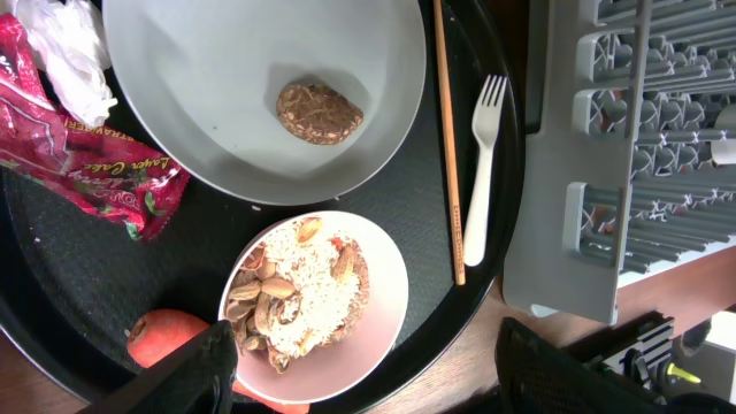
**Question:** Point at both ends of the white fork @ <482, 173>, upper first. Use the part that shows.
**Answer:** <491, 75> and <473, 265>

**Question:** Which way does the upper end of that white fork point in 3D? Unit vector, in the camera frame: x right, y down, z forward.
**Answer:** [0.06, -0.99, -0.14]

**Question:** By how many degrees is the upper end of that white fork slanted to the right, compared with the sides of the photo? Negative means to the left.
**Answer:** 6

